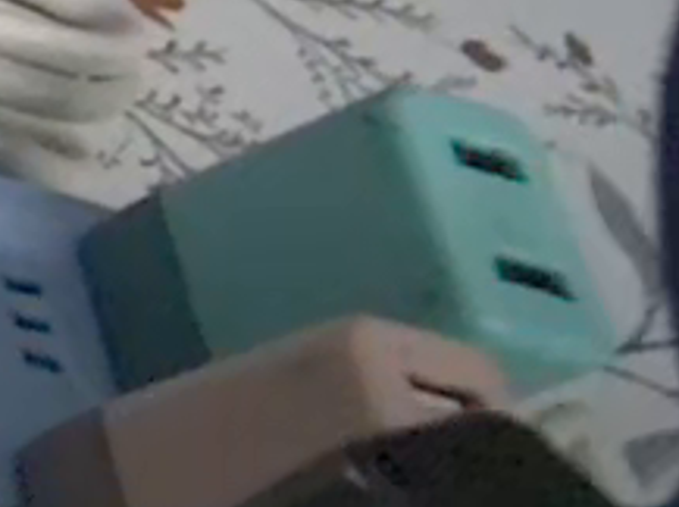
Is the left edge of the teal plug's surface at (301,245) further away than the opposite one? yes
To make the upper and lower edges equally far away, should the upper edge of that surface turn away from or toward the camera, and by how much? turn it 18° toward the camera
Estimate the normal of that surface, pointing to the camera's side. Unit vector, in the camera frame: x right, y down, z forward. [-0.59, -0.24, -0.77]
